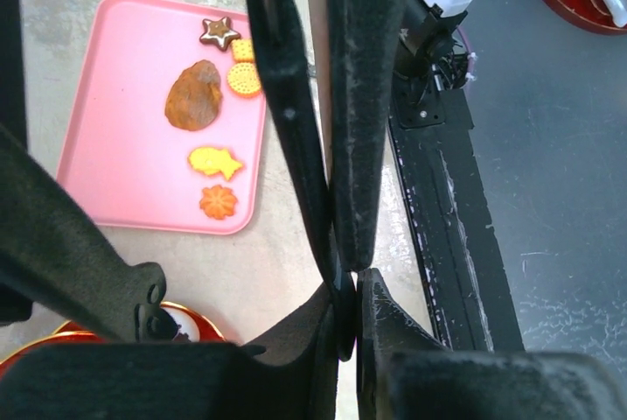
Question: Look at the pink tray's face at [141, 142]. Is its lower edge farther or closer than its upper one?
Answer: closer

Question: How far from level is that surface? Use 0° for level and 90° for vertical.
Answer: 1 degree

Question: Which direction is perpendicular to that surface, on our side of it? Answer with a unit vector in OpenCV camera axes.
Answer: x=0.03, y=-0.21, z=-0.98

